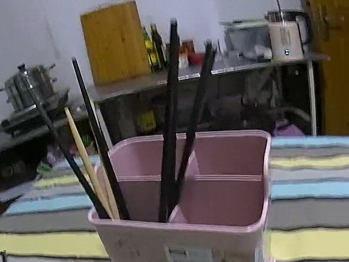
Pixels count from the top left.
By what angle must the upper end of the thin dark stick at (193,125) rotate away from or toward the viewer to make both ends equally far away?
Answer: turn it 12° away from the viewer
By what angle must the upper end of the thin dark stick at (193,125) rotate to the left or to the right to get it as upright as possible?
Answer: turn it 26° to the left
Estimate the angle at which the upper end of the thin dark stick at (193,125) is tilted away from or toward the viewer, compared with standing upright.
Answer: 8° away from the viewer
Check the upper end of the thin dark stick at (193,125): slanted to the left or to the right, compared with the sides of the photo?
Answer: to the right
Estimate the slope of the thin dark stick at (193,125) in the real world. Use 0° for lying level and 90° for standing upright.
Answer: 63°
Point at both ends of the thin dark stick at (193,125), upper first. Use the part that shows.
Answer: (212,43) and (173,209)
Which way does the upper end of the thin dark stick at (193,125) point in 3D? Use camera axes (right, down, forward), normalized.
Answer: (0.21, -0.95, -0.22)
